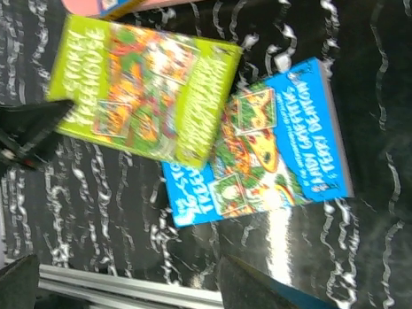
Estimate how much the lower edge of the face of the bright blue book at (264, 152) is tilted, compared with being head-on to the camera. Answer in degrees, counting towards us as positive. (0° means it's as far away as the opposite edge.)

1

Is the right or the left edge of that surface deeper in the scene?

The left edge

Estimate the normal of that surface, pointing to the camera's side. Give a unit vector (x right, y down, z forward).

(-0.54, 0.00, -0.84)

